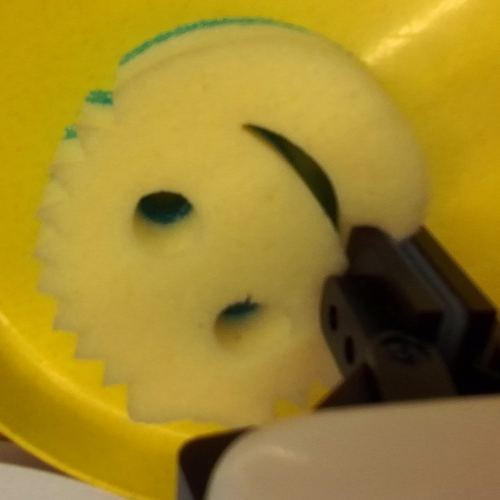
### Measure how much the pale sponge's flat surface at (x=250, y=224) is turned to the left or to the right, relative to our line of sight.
To the right by 7°

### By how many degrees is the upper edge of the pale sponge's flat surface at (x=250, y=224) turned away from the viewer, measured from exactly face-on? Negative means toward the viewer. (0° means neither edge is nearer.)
-21

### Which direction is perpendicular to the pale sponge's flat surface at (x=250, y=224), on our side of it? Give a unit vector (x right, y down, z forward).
(0.11, 0.39, -0.91)

